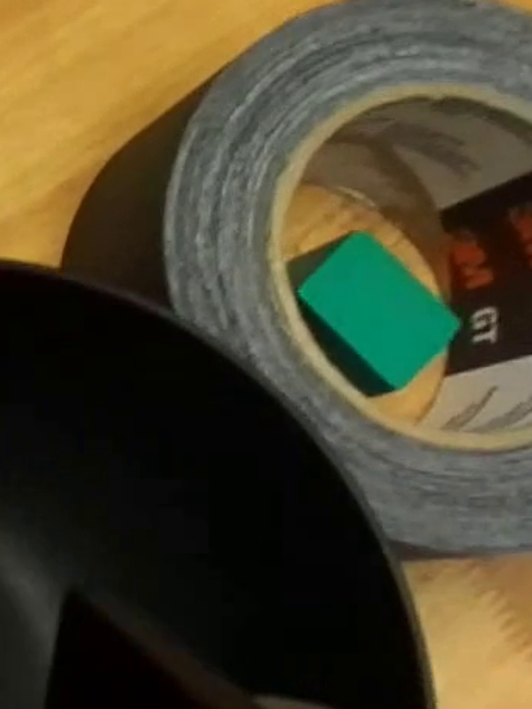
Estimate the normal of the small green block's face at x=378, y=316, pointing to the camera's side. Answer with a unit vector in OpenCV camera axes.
x=0.56, y=-0.20, z=-0.81
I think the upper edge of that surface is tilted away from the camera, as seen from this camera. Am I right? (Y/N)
Y
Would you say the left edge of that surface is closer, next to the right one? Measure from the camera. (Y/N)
Y
